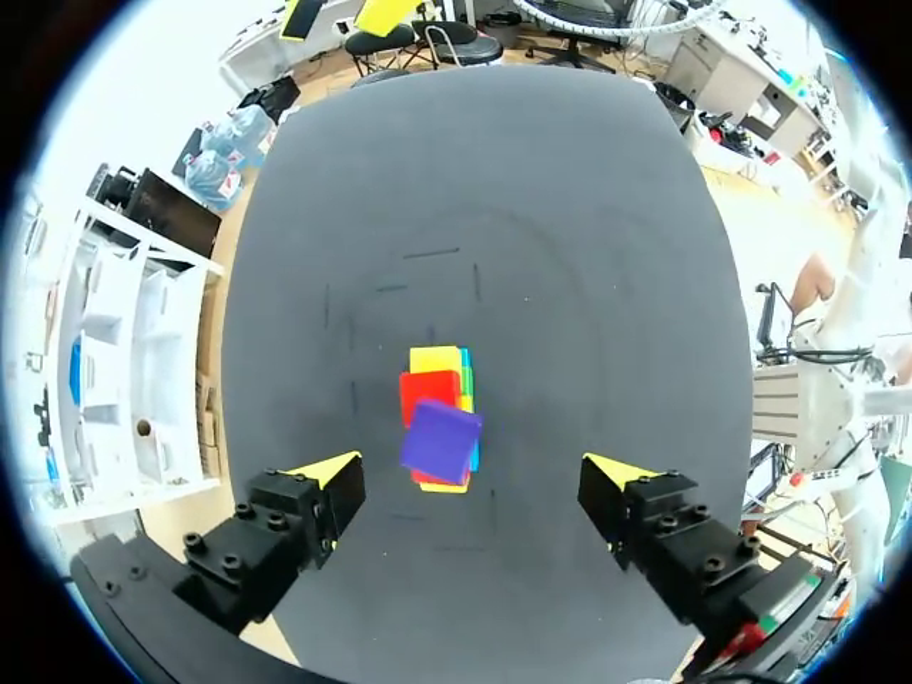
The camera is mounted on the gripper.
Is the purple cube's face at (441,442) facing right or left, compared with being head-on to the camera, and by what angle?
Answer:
Left by 10°.
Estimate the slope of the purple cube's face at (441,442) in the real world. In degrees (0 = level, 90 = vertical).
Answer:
10°.
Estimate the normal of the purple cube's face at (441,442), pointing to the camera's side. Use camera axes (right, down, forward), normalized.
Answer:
x=-0.11, y=0.02, z=-0.99
